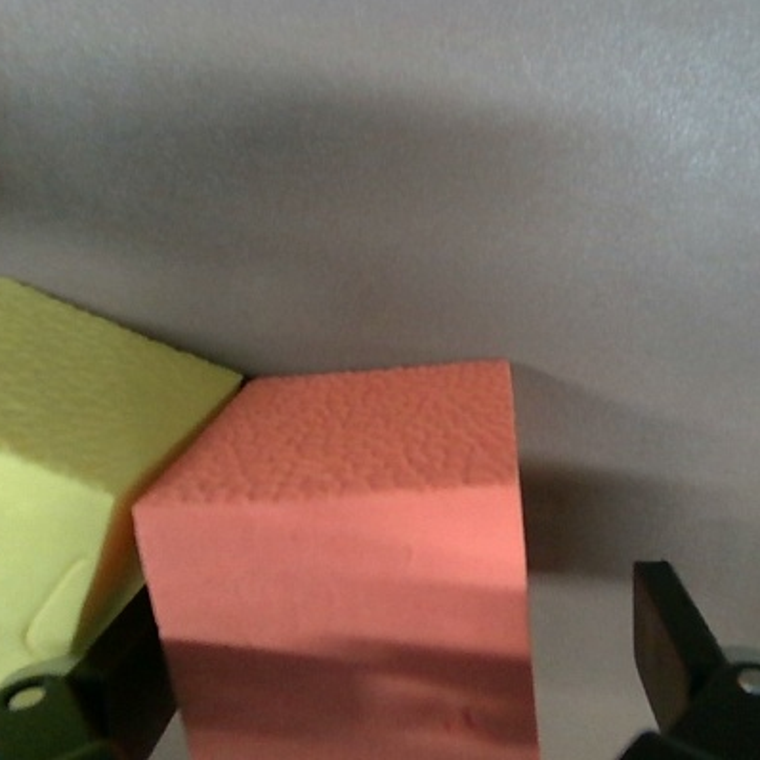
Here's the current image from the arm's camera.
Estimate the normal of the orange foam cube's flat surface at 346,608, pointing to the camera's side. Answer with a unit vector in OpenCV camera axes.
(-0.16, 0.31, -0.94)
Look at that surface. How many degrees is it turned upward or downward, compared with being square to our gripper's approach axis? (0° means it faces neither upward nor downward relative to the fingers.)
Down by 5 degrees.
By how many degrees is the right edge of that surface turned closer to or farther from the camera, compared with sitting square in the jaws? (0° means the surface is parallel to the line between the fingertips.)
Closer by 4 degrees.
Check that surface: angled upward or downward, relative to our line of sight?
Down.
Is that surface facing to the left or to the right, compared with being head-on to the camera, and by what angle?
Left by 13 degrees.
